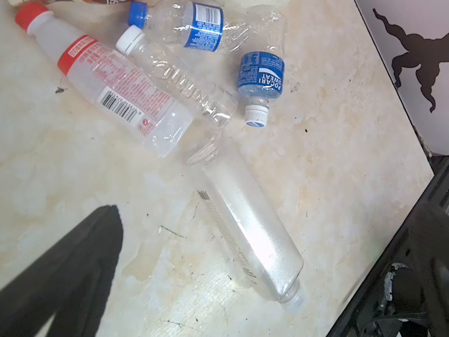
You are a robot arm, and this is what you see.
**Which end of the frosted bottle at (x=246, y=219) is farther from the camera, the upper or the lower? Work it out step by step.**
Ends: upper (x=204, y=144); lower (x=297, y=309)
Axis, lower to upper (right, down, forward): x=-0.53, y=-0.81, z=-0.25
Result: Lower.

